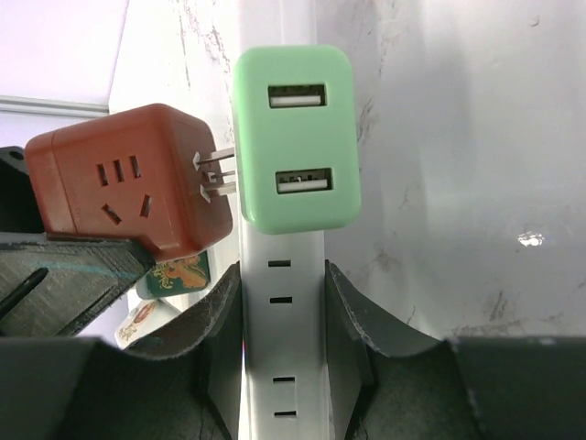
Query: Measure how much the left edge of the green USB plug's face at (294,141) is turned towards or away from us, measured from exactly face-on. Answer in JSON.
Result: {"direction": "towards", "degrees": 5}
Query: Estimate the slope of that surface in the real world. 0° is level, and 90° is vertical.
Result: 61°.
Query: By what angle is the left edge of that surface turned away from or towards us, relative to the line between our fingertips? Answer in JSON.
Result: {"direction": "towards", "degrees": 4}
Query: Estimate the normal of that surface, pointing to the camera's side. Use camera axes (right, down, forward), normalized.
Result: (0.08, 0.04, -1.00)
